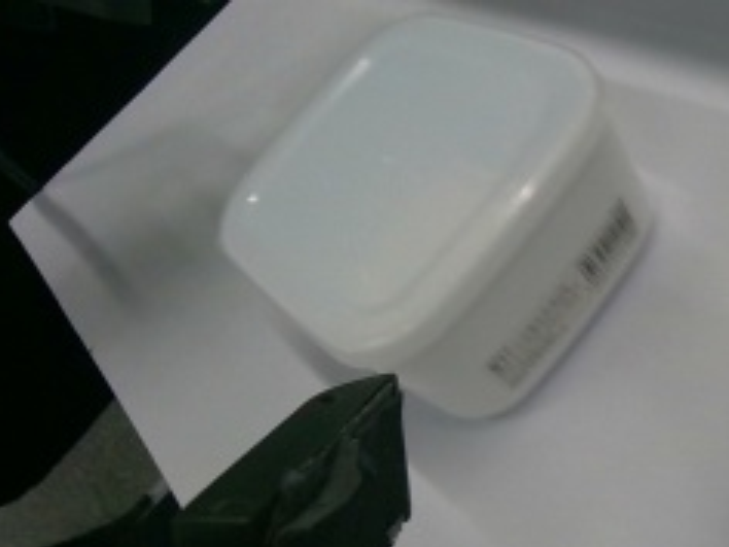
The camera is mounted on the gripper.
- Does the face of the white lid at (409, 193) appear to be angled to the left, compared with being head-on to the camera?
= yes
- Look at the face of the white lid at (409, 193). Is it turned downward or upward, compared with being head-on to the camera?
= upward
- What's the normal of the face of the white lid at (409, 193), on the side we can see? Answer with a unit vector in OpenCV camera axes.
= [-0.62, -0.49, -0.61]
